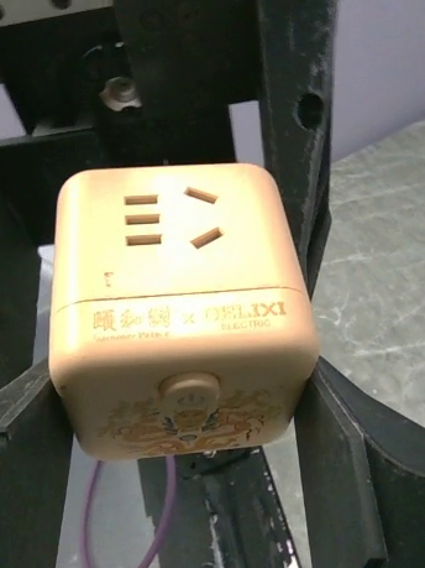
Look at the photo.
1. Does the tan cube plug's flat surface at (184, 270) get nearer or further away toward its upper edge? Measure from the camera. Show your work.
Normal (right, down, forward): [0.05, -0.58, -0.81]
Result: further away
